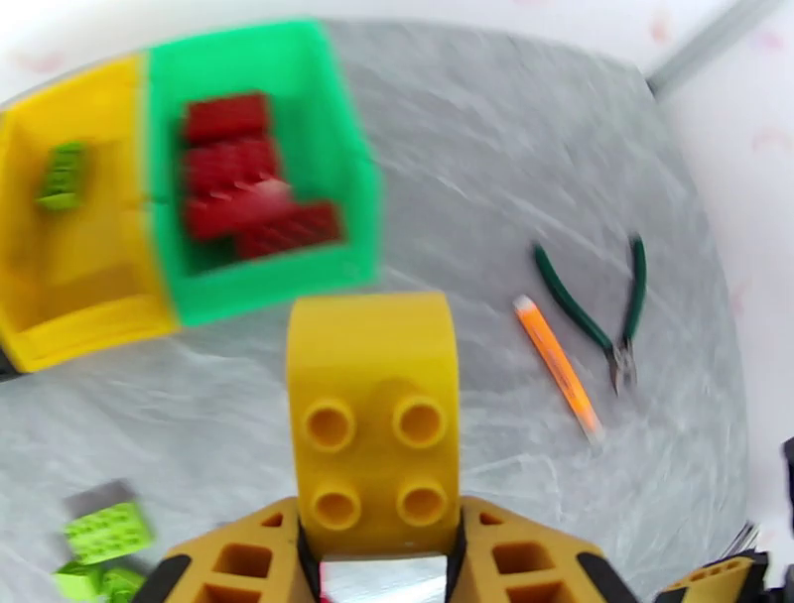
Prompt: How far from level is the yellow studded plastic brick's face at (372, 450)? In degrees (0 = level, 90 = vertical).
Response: 18°.

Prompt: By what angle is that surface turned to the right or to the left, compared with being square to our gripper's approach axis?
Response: 2° right.

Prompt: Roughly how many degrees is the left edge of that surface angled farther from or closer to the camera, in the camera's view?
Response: 1° closer.

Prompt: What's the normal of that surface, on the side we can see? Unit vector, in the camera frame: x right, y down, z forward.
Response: x=0.07, y=0.01, z=-1.00

